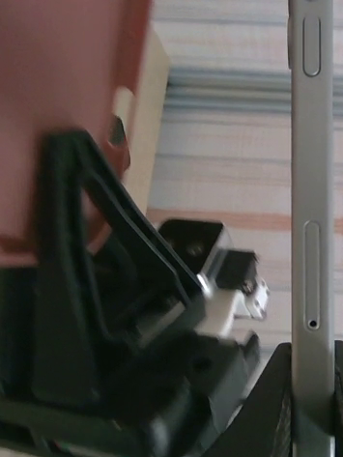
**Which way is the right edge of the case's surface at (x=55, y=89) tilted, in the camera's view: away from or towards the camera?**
away from the camera

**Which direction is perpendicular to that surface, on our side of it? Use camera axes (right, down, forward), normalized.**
[0.82, 0.11, -0.56]

